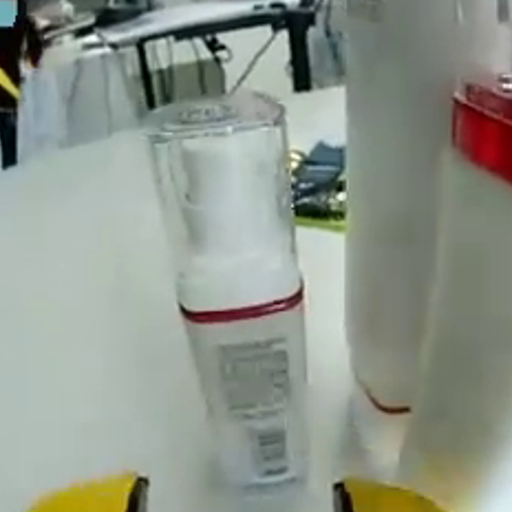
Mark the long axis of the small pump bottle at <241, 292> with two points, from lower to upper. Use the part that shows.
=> <271, 487> and <210, 96>
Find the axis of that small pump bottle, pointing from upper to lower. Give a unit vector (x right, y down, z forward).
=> x=0.12, y=0.88, z=0.46
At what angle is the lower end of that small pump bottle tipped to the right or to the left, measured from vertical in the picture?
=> Right by 9°
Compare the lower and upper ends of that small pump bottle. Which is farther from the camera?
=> Lower
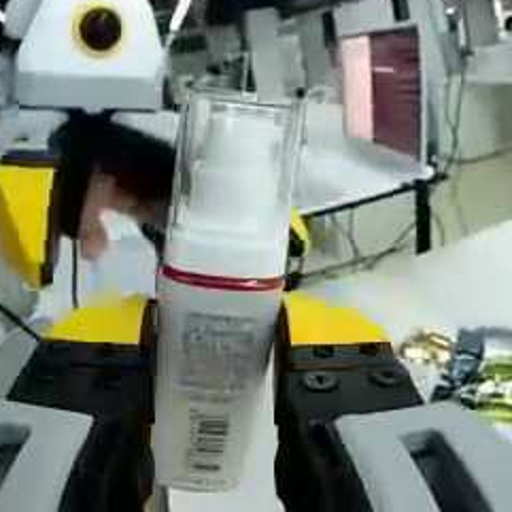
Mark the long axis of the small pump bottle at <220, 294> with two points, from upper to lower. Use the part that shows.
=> <243, 94> and <193, 489>
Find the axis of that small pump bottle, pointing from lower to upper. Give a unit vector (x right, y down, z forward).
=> x=0.12, y=-0.92, z=-0.37
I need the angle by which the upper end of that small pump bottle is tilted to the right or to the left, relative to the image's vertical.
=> Right by 7°
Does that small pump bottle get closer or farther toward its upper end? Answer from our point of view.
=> Closer
